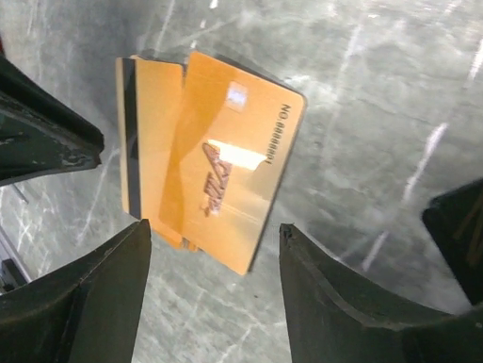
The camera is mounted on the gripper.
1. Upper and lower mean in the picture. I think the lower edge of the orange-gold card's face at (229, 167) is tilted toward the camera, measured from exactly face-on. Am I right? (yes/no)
no
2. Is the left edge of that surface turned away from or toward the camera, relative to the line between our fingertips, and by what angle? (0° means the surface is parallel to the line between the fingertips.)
35° away from the camera
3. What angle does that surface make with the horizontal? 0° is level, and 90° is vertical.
9°
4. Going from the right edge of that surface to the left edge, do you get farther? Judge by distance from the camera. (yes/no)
yes
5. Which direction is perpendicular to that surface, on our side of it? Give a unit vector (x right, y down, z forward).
x=-0.56, y=0.27, z=-0.79
